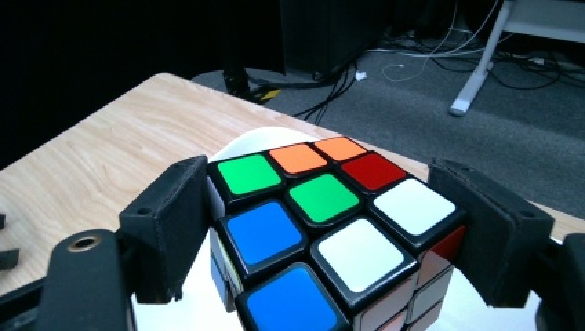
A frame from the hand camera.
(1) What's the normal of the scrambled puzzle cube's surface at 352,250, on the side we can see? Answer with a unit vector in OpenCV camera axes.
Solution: [0.00, -0.75, -0.66]
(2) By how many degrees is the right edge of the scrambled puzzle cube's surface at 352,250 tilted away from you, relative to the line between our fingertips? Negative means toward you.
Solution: -1
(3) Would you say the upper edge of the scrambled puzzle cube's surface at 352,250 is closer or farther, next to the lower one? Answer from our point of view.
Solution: farther
